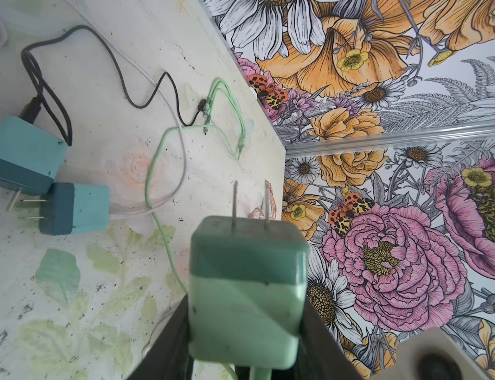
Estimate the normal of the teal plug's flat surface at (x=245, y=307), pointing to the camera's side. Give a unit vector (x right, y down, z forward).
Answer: x=0.03, y=0.15, z=-0.99
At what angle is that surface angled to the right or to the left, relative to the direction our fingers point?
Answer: 0 degrees.
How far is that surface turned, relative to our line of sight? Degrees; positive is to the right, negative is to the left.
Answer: 2
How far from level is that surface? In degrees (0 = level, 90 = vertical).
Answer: 62 degrees.
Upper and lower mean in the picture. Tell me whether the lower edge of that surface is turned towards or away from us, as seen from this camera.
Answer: Away from us.
